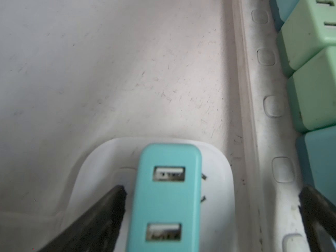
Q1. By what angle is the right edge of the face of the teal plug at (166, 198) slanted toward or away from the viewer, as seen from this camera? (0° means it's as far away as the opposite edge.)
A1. 8° toward

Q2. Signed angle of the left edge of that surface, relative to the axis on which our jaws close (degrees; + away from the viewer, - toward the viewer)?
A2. -5

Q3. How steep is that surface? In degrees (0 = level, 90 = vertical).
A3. 1°

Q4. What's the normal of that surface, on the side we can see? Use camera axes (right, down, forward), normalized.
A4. (-0.14, -0.21, -0.97)

